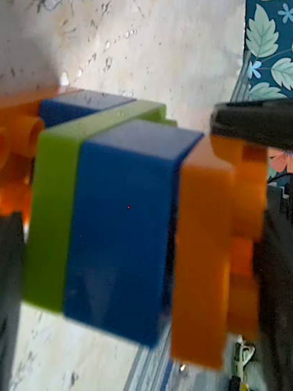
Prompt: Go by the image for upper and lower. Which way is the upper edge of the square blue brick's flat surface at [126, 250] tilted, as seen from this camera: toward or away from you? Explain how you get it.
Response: Normal (right, down, forward): (-0.19, 0.32, -0.93)
Result: toward

